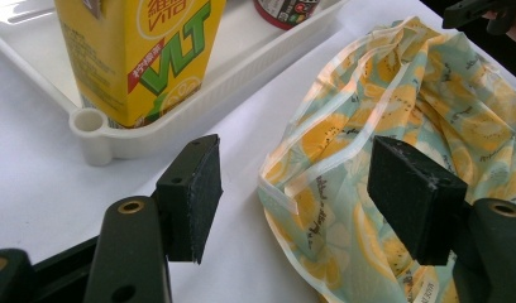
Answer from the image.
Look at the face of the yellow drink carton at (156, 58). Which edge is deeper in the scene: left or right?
right
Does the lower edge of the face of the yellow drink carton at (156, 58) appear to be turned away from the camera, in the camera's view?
yes
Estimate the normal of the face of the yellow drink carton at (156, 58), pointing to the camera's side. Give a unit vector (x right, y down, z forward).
x=0.77, y=0.64, z=-0.06
